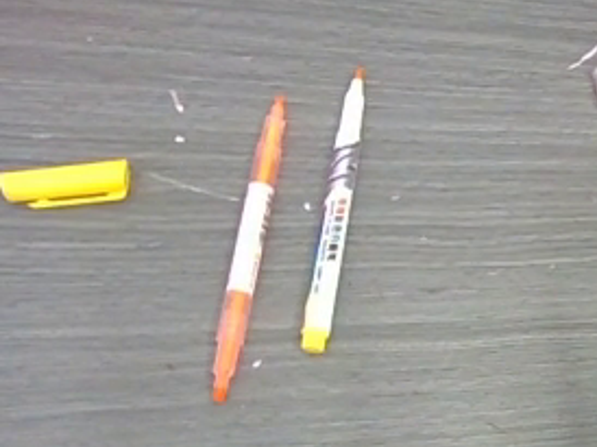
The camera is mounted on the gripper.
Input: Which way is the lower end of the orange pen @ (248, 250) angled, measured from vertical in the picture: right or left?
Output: left
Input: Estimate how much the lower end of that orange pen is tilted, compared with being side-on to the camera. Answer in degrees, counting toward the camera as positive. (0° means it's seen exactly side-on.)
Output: 22
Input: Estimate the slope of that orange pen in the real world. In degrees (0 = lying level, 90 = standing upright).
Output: 0 degrees
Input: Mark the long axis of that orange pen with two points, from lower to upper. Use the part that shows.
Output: (218, 402) and (280, 96)
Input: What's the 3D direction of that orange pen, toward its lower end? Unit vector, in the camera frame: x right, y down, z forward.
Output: [-0.19, 0.89, -0.41]
